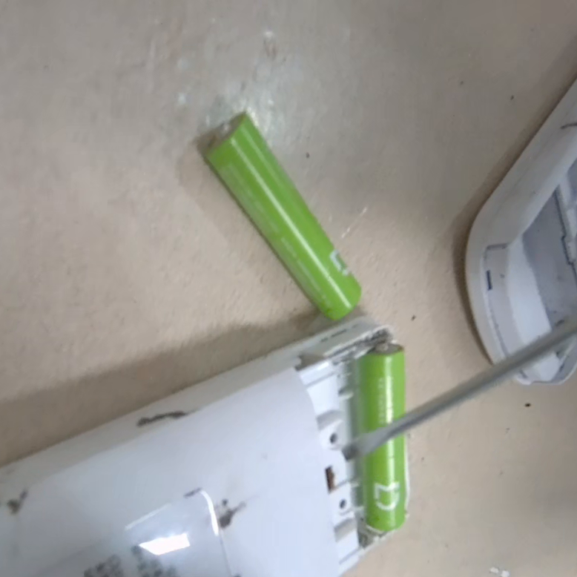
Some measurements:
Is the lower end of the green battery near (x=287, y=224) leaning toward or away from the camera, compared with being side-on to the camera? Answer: Away.
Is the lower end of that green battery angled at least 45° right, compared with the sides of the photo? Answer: No.
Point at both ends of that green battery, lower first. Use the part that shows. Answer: (x=348, y=313) and (x=221, y=126)
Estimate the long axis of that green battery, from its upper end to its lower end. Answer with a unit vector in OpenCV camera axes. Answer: [0.58, 0.70, 0.42]
